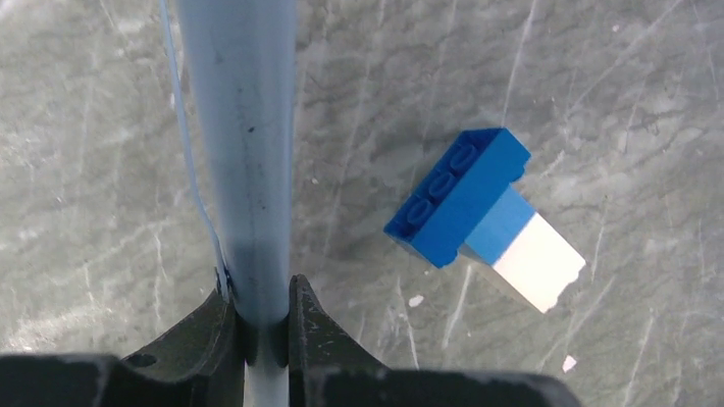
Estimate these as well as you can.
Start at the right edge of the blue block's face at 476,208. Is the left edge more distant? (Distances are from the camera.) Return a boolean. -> False
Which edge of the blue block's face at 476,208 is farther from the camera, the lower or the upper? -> Lower.
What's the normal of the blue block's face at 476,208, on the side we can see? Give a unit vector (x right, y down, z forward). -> x=0.32, y=0.11, z=-0.94
